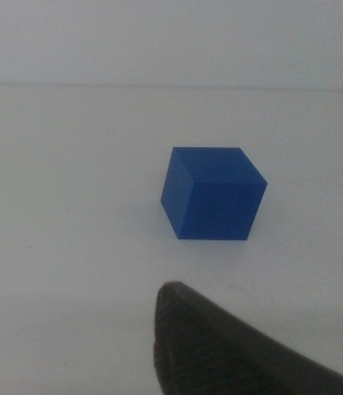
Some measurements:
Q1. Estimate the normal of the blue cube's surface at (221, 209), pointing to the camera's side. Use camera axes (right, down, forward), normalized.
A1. (0.23, 0.61, -0.76)

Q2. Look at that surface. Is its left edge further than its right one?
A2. No

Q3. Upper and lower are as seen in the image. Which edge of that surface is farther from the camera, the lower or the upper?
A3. Lower

